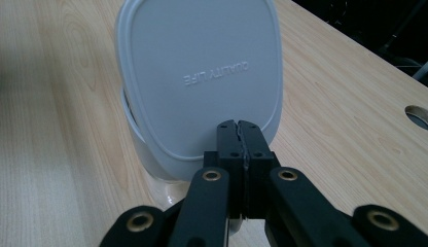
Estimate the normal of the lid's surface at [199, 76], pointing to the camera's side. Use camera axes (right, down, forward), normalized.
(0.44, 0.25, -0.86)

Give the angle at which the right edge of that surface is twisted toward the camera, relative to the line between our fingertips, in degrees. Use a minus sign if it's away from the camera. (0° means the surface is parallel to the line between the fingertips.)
-27

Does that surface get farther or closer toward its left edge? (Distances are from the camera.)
Closer

